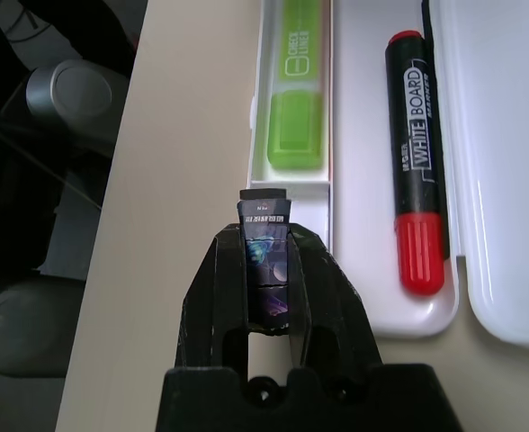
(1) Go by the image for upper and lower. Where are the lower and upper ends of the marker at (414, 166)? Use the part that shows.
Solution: (421, 294) and (404, 31)
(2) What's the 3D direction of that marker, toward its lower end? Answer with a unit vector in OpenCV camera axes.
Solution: [-0.05, 0.97, -0.25]
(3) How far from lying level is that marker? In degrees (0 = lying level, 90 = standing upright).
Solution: 1°
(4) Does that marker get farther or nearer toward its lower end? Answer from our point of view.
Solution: nearer
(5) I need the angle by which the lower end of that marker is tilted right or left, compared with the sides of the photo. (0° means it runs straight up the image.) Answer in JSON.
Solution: {"direction": "right", "degrees": 4}
